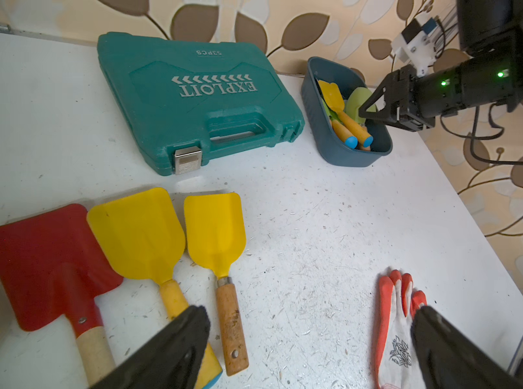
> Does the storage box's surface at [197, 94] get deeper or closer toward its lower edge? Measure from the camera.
Closer.
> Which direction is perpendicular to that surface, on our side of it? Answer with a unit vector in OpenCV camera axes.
x=0.25, y=-0.44, z=-0.86
